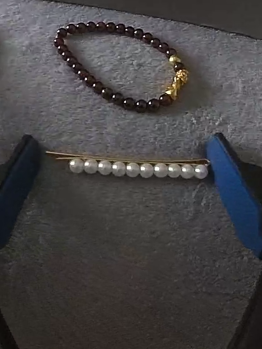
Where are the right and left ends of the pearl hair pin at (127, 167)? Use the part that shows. (209, 170) and (45, 159)
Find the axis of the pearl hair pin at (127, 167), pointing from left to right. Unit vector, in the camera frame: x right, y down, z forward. x=1.00, y=0.07, z=-0.01
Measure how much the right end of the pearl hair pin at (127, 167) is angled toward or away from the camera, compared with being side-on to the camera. Toward by 2 deg.
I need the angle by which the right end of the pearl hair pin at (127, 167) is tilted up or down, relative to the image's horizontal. Down by 4 deg.
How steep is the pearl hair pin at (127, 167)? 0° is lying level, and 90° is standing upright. 0 deg.
